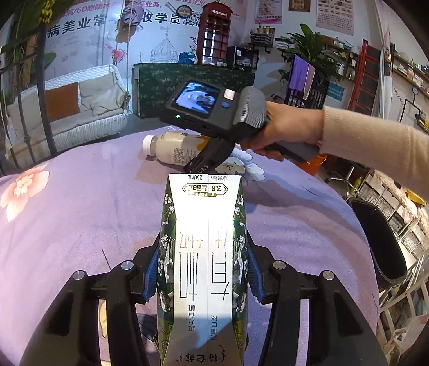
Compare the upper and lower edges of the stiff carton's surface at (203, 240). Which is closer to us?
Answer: the lower edge
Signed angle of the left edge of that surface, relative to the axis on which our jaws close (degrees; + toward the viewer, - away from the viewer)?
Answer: -1
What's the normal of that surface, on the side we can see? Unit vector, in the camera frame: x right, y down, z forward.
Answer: [0.04, -0.55, -0.84]
